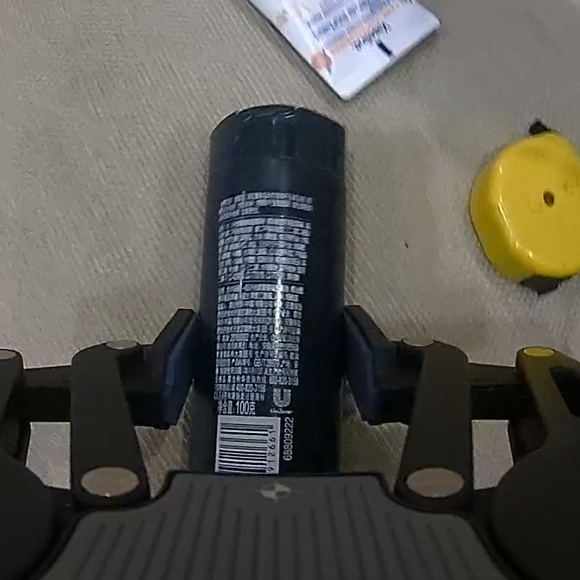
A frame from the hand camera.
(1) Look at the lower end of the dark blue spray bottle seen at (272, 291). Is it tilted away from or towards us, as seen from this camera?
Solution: towards
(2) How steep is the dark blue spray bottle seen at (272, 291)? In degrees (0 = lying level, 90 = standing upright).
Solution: 1°
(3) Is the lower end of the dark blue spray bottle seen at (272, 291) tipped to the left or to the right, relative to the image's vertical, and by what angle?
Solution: left by 1°
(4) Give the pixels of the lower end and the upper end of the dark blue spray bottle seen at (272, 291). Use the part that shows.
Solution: (268, 477) and (276, 104)
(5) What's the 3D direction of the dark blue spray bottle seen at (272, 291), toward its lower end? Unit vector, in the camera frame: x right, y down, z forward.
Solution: [-0.01, 0.97, -0.24]
